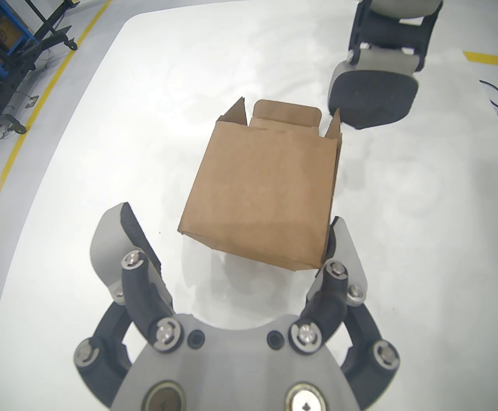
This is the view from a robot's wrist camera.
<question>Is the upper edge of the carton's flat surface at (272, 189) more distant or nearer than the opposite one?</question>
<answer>more distant</answer>
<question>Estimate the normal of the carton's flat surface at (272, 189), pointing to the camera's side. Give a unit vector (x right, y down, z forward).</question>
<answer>[0.04, -0.34, -0.94]</answer>
